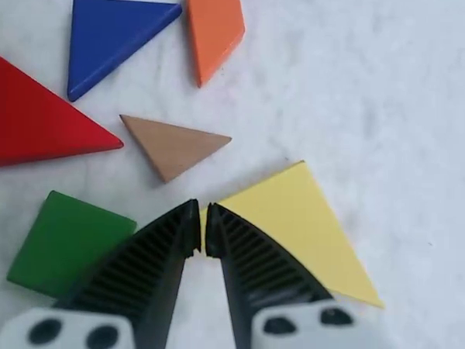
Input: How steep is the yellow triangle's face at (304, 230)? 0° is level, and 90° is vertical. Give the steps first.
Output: Normal (right, down, forward): (0.12, -0.17, -0.98)
Up: (0.14, -0.18, -0.97)
Result: 1°
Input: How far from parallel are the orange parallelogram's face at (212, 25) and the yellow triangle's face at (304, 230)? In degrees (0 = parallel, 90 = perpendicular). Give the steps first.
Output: Normal (right, down, forward): (0.16, -0.18, -0.97)
Other normal: (0.12, -0.17, -0.98)
Result: 2°
